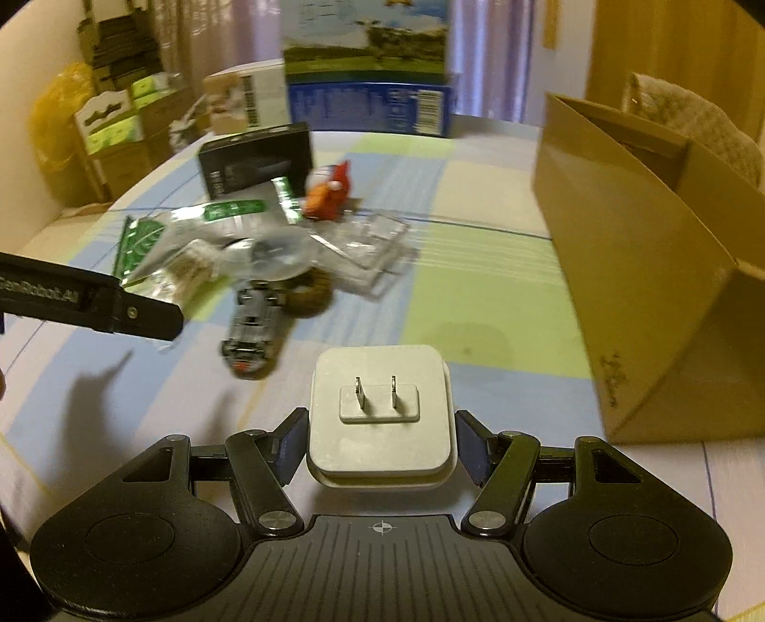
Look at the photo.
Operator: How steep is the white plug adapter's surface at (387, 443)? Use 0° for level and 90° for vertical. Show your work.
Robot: Normal (right, down, forward): (-0.06, -0.69, -0.73)
Up: (-0.01, -0.71, -0.70)
Result: 3 degrees.
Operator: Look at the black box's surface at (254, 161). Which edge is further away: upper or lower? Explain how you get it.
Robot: Normal (right, down, forward): (0.21, 0.61, -0.77)
Result: Lower.
